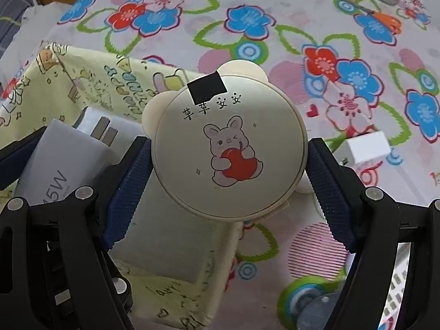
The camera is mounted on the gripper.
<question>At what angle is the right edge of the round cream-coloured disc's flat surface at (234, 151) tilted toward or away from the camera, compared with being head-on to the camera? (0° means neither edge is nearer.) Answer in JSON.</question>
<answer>{"direction": "none", "degrees": 0}</answer>
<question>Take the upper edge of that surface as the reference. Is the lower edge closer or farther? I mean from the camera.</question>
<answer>closer</answer>
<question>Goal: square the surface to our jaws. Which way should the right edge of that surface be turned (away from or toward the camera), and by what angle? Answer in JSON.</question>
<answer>{"turn": "away", "degrees": 1}</answer>
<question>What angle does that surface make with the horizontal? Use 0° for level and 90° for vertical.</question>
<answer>11 deg</answer>
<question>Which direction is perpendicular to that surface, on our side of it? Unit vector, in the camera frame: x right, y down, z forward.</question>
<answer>(-0.05, -0.16, -0.99)</answer>
